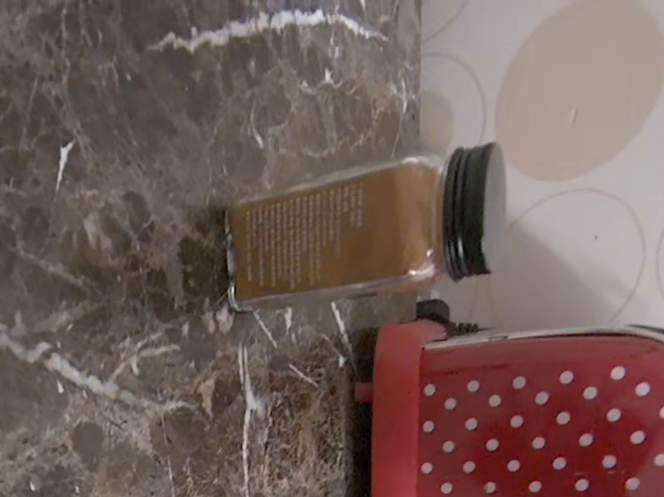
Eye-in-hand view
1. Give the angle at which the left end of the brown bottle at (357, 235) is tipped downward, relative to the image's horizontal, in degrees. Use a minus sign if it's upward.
10
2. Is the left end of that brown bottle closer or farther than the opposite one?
farther
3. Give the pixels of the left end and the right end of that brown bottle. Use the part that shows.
(227, 259) and (504, 208)
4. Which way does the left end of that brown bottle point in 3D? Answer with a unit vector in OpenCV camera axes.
(-0.94, 0.09, 0.34)
